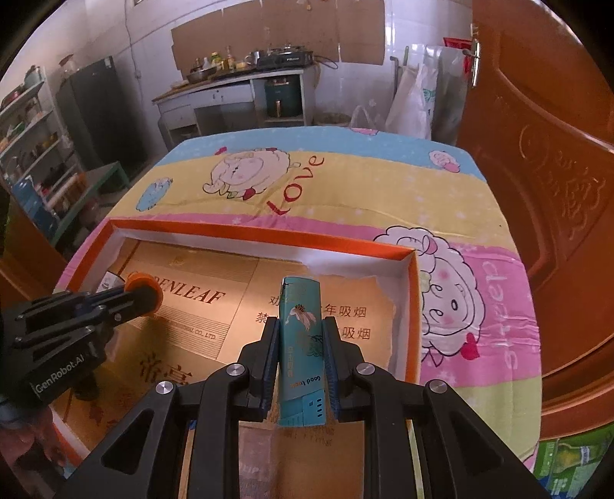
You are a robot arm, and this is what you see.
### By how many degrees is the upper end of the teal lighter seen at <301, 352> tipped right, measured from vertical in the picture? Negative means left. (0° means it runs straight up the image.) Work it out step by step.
Ends: upper <298, 276>; lower <305, 427>
Result: -3

